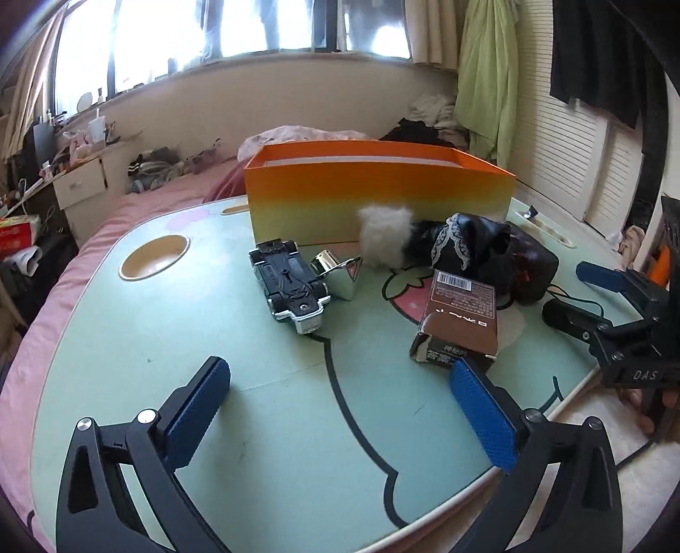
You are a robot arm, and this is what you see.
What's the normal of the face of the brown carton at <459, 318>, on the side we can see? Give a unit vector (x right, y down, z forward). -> (0.03, -0.79, -0.61)
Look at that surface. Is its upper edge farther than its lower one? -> Yes.
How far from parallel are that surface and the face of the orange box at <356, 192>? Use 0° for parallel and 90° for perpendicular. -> 90°.
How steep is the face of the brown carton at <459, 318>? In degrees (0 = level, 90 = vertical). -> 2°.
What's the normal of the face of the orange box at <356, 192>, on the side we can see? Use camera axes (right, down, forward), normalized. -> (0.16, 0.61, -0.78)
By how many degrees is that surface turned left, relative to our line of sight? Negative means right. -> -13
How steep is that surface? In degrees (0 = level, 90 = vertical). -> 88°.
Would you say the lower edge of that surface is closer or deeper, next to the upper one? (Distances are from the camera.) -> Deeper.
